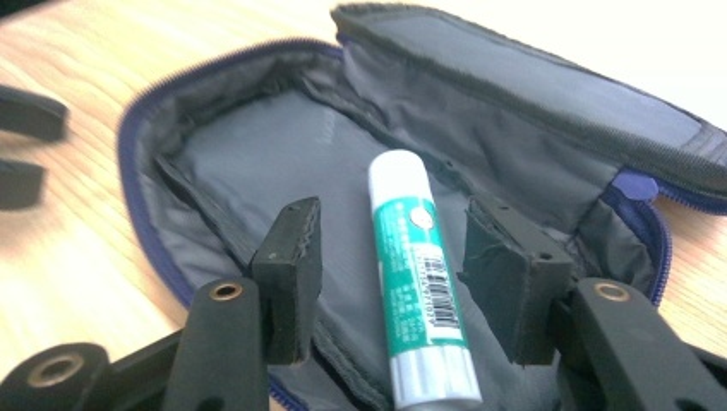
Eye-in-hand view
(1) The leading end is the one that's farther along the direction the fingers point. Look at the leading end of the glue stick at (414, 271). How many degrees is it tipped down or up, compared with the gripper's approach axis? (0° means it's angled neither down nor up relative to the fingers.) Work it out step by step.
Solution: Ends: upper (393, 151); lower (437, 408)
Axis, lower to upper (right, down, forward): [-0.06, -0.76, 0.64]
Fingers: [-0.01, -0.31, 0.95]
Result: Up by 32 degrees.
